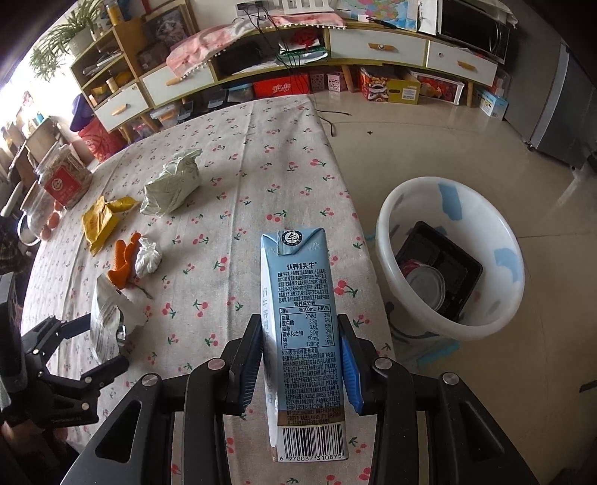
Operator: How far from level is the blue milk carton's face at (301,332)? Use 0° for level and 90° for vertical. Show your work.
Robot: Normal (right, down, forward): [0.01, -0.52, -0.85]
Up: [-0.11, -0.51, -0.85]
Result: 7°.
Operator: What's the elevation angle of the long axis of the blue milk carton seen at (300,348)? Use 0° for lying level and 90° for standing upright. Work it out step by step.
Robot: Ends: upper (293,229); lower (308,464)
Axis, lower to upper (right, down, forward): [-0.06, -0.85, 0.52]
Up: [-0.11, -0.51, -0.85]
Result: 0°.
